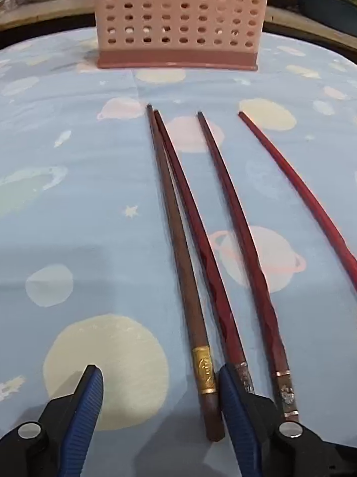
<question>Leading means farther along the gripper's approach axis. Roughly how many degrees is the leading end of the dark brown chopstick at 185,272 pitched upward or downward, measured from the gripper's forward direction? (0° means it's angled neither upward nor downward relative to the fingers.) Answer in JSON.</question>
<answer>{"direction": "up", "degrees": 47}</answer>
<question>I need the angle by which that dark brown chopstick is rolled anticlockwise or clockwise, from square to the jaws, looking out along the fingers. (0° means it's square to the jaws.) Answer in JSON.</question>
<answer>{"direction": "anticlockwise", "degrees": 10}</answer>
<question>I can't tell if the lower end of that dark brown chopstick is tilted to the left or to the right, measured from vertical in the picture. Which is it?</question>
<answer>Right</answer>
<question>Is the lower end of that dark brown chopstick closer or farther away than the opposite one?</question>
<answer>Closer</answer>
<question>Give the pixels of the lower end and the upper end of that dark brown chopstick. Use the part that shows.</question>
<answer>215,441 and 149,105</answer>
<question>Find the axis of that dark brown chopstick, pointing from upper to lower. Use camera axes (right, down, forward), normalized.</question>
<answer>(0.16, 0.79, -0.59)</answer>
